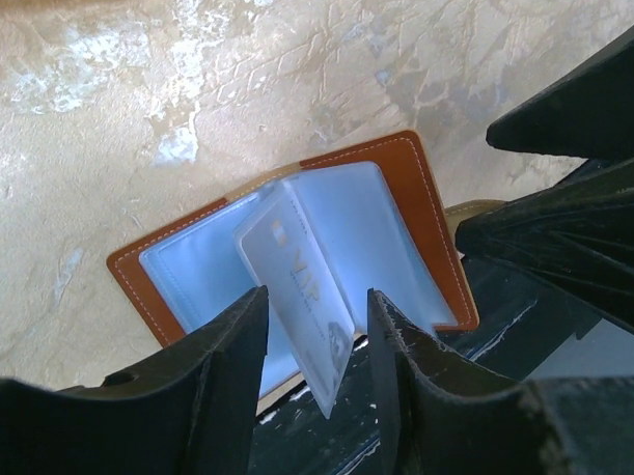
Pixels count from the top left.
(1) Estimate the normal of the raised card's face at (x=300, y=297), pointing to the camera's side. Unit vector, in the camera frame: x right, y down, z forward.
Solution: x=0.86, y=-0.22, z=-0.47
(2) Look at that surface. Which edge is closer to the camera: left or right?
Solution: left
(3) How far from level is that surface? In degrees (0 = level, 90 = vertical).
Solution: 46°
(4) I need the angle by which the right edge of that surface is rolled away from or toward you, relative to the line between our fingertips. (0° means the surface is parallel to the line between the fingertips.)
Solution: 61° away
